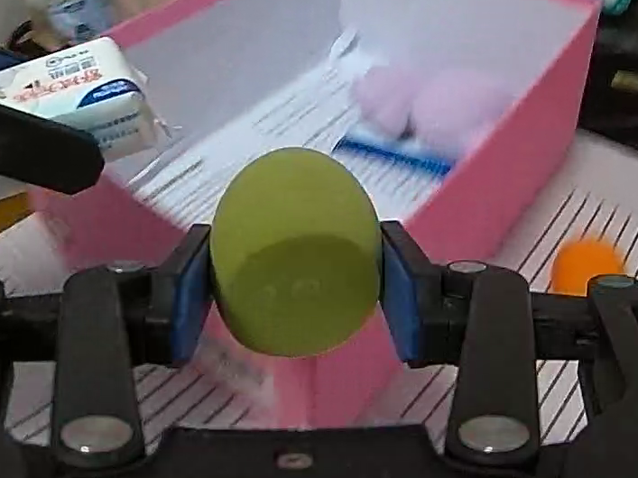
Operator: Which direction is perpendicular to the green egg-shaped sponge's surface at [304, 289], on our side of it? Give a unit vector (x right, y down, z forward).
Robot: (0.17, 0.47, -0.86)
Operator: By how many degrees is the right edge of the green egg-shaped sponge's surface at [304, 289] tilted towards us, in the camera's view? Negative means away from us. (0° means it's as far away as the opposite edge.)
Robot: -10
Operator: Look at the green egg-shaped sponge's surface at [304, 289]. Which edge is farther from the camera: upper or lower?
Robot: the lower edge
